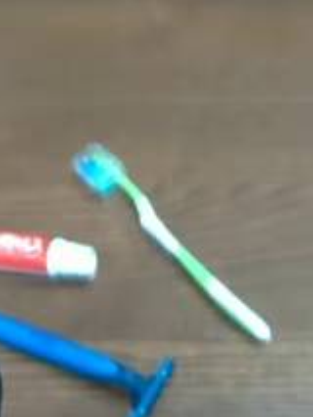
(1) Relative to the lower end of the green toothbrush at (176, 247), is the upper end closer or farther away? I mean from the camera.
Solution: farther away
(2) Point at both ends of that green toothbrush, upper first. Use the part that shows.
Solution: (84, 149) and (267, 343)
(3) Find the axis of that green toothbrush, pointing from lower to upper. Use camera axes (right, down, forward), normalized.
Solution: [-0.54, -0.57, 0.62]
